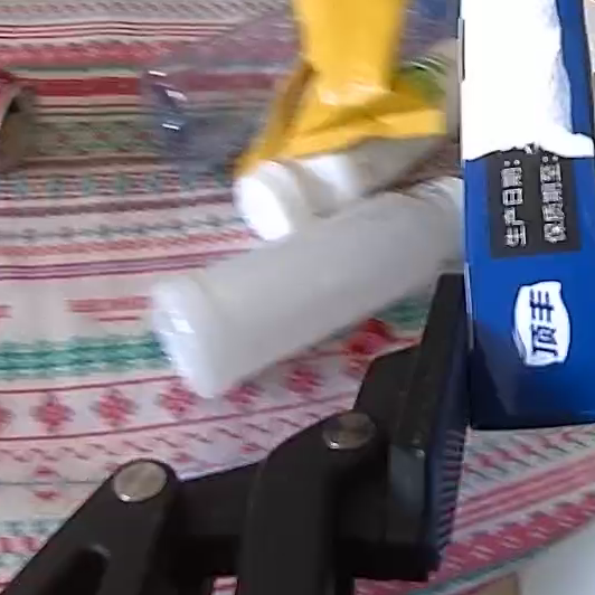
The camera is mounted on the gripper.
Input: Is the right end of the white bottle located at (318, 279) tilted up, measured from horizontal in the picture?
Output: Yes
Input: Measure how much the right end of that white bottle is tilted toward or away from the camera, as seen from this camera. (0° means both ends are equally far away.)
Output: Away by 27 degrees
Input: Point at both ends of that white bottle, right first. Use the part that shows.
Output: (471, 203) and (165, 353)
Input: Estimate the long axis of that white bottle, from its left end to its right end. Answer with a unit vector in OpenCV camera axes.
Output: x=0.82, y=-0.41, z=0.39
